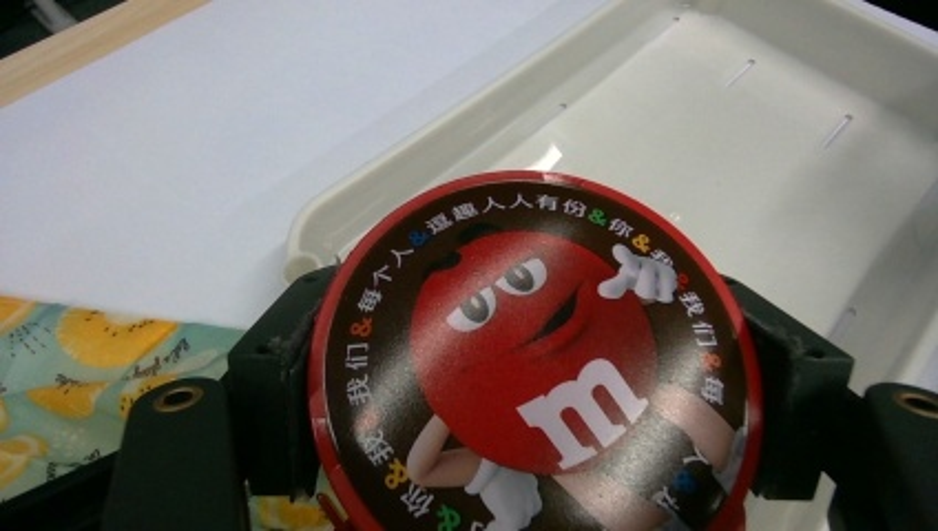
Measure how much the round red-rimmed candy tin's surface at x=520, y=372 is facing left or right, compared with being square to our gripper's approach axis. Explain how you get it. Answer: Normal (right, down, forward): x=0.04, y=-0.37, z=-0.93
Fingers: x=0.00, y=-0.30, z=0.95
Result: 3 degrees right
